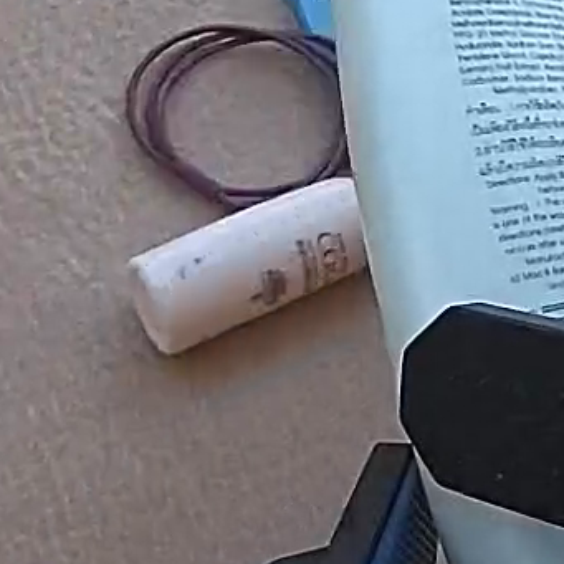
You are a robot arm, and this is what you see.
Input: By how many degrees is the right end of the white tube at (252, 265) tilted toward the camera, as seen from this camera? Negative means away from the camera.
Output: -19
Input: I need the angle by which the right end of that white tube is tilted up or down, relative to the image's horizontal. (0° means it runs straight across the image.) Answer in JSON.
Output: {"direction": "up", "degrees": 23}
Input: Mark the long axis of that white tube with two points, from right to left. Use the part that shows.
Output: (367, 217) and (138, 314)
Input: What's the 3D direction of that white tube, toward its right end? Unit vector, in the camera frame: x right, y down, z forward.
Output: x=0.86, y=-0.37, z=0.34
